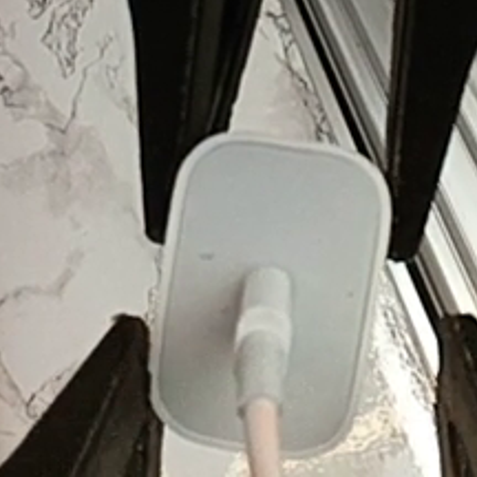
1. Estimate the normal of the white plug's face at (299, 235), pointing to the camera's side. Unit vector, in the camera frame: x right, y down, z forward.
x=-0.18, y=0.06, z=-0.98
